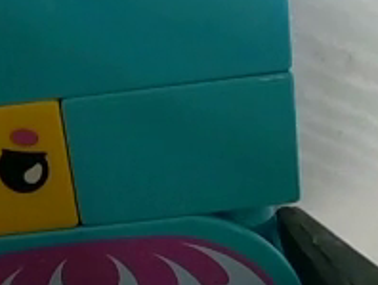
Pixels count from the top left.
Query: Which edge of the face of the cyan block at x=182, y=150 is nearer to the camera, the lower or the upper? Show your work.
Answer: Normal (right, down, forward): (0.07, 0.29, -0.95)
Result: the upper edge
